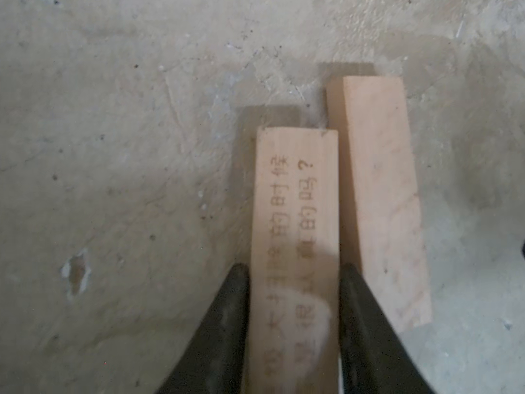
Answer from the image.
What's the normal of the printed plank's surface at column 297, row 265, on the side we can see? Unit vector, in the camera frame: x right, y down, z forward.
x=0.01, y=-0.06, z=-1.00
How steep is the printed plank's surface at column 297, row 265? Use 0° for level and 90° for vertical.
15°
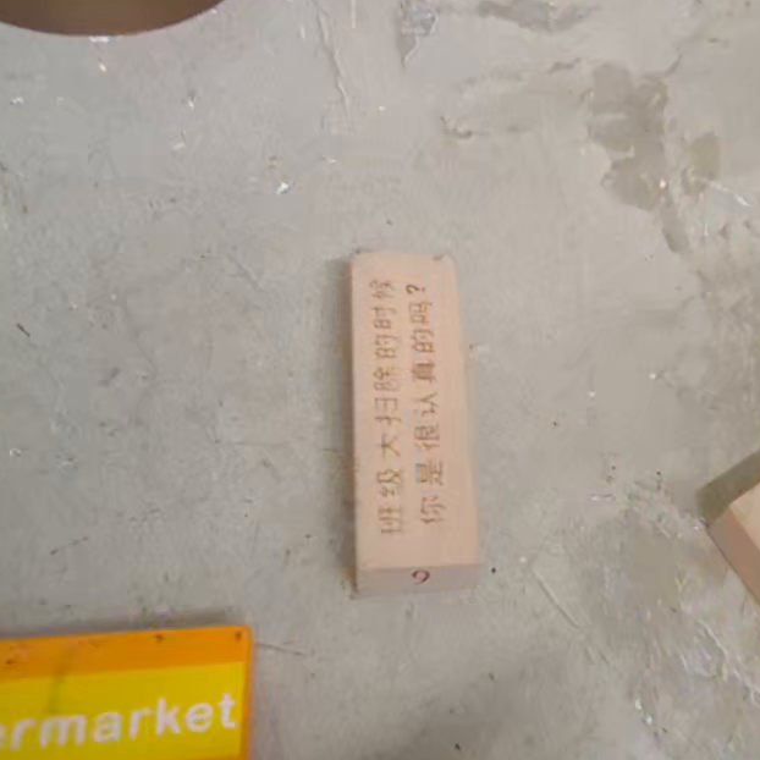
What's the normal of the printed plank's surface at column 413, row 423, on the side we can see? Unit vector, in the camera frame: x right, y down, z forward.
x=0.02, y=-0.54, z=-0.84
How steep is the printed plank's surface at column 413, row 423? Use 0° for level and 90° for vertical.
0°
